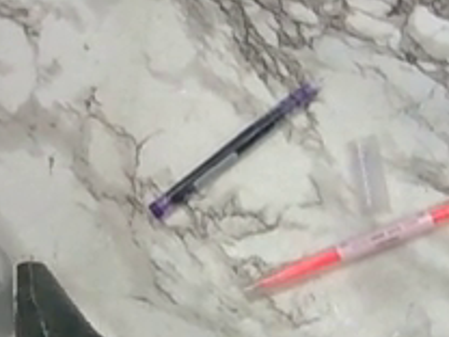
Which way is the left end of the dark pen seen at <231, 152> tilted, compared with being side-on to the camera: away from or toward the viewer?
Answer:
Toward the viewer.
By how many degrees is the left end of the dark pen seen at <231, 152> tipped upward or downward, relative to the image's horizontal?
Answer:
39° downward.
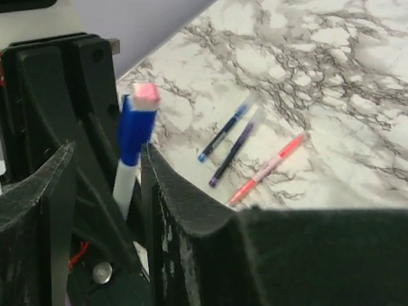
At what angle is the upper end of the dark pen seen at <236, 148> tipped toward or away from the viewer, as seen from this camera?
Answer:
23° away from the viewer.
